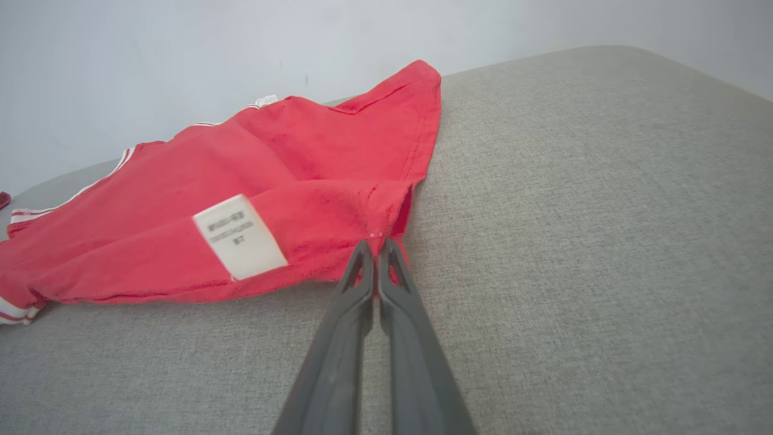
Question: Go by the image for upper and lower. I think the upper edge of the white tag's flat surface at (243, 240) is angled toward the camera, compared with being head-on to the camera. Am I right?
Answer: yes

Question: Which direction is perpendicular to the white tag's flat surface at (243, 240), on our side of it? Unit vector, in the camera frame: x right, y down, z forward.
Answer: (0.01, 0.34, -0.94)

